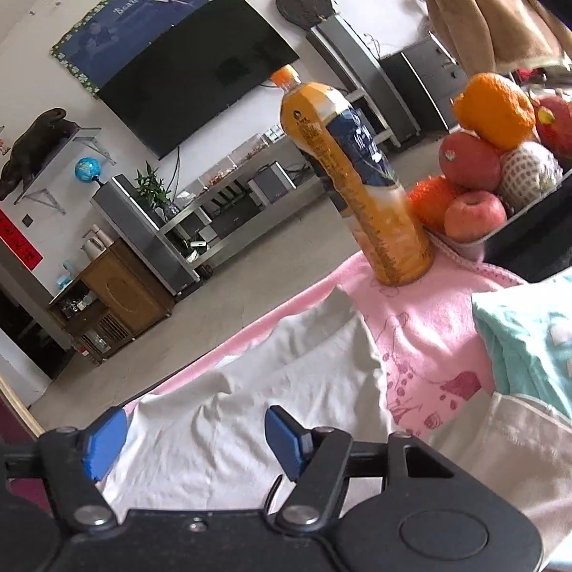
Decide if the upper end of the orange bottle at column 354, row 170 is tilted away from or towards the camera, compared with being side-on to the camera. towards
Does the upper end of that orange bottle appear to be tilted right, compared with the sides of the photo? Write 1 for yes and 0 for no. 0
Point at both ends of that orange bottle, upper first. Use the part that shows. column 283, row 66 and column 410, row 283
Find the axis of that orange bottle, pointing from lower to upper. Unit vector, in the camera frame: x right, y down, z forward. x=-0.51, y=-0.77, z=-0.37
